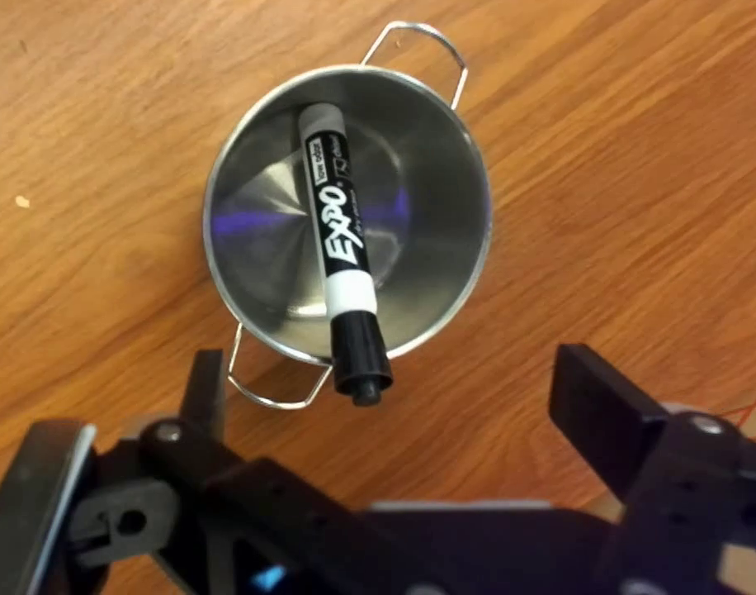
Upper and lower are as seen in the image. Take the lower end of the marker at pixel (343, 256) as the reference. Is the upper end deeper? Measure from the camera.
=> yes
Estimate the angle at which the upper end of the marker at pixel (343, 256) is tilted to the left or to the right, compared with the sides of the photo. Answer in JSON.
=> {"direction": "left", "degrees": 10}
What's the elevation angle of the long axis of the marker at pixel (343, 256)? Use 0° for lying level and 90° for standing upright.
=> 39 degrees
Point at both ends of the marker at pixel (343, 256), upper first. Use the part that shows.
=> (315, 104) and (370, 405)
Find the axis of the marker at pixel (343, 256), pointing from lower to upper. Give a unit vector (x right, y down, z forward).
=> x=-0.18, y=-0.87, z=0.46
